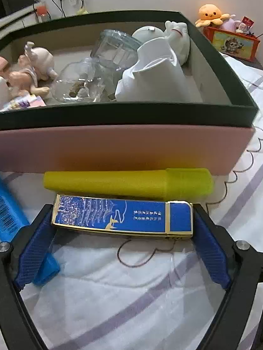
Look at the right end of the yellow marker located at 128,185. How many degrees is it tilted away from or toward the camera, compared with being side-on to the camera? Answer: 7 deg toward the camera
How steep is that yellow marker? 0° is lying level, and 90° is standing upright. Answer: 2 deg
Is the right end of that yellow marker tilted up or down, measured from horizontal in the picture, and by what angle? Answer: 2 deg down
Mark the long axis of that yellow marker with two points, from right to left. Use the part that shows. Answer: 214,185 and 42,180
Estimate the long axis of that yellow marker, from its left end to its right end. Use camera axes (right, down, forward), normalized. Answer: (1.00, 0.02, -0.09)
